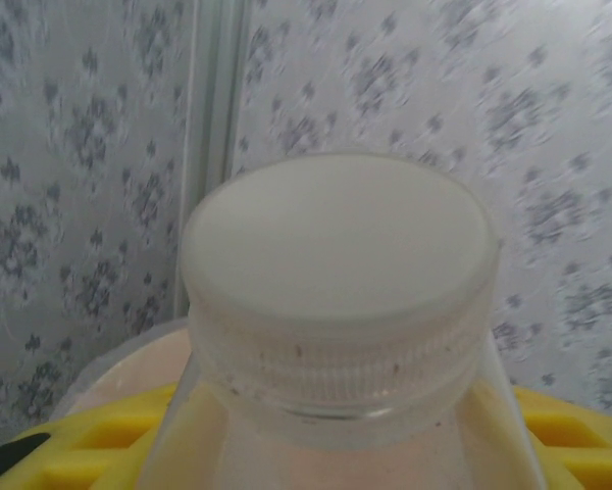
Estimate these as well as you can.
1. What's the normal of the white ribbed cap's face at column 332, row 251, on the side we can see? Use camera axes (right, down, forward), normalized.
[-0.05, -0.75, -0.65]
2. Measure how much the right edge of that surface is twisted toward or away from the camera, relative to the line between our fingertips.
0°
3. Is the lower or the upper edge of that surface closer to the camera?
lower
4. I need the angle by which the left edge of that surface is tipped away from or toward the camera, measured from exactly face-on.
0°
